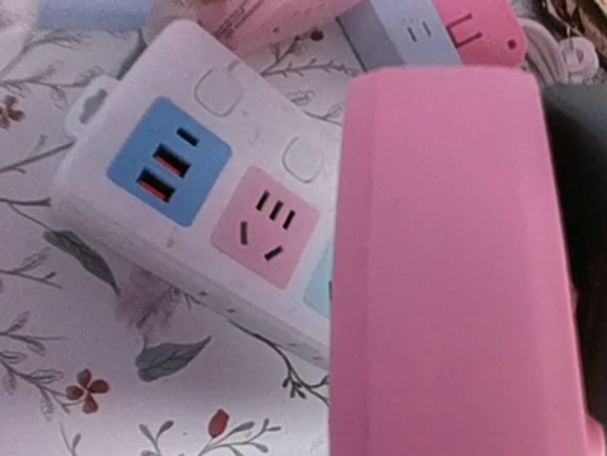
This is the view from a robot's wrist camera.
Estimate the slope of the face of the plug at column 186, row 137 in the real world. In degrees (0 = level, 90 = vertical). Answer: 1 degree
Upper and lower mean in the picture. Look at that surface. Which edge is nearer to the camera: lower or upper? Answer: lower
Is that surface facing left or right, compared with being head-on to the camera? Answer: right
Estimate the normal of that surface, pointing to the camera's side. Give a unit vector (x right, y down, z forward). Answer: (0.52, -0.15, -0.84)
